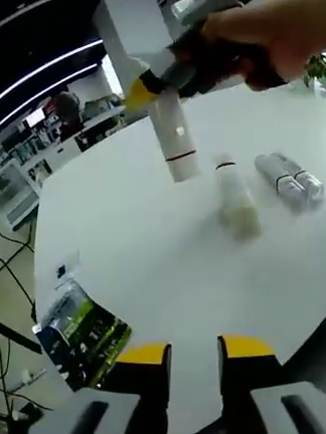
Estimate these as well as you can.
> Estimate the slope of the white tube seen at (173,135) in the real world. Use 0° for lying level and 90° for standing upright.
72 deg
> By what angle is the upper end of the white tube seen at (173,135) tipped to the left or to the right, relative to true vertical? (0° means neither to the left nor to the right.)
right by 1 deg
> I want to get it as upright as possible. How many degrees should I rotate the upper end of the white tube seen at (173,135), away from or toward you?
turn it toward me by 18 deg
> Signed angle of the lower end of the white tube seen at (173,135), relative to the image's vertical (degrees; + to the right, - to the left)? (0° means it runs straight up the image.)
19
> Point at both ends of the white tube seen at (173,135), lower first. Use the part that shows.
(187,179) and (158,92)
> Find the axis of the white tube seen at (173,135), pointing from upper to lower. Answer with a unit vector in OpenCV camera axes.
(0.35, 0.88, 0.31)
